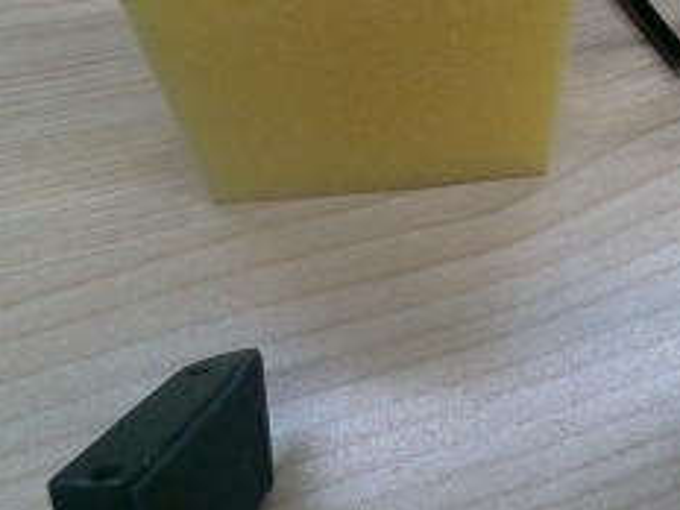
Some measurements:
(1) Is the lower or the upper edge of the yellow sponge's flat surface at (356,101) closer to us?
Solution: upper
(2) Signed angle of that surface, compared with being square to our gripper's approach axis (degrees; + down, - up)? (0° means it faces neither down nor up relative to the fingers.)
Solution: 44
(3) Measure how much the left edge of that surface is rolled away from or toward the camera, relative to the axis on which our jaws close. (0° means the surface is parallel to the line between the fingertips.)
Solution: 7 deg toward
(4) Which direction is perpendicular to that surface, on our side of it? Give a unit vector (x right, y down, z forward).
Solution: [0.02, 0.79, -0.62]
